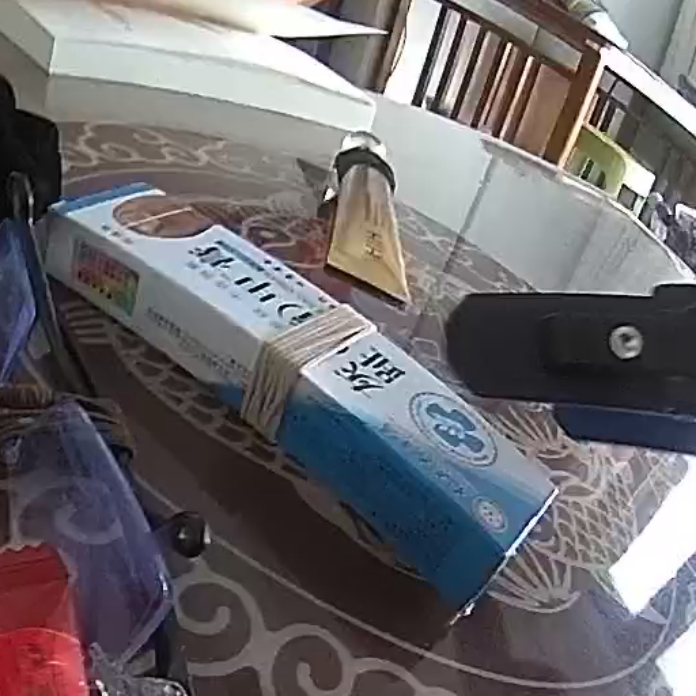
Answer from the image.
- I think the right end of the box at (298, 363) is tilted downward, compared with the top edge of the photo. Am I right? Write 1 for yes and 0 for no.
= 1
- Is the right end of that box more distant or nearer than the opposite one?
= Nearer
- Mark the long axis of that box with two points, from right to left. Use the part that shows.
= (508, 560) and (61, 198)
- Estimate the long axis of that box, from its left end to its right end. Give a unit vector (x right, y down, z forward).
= x=0.76, y=0.56, z=-0.32
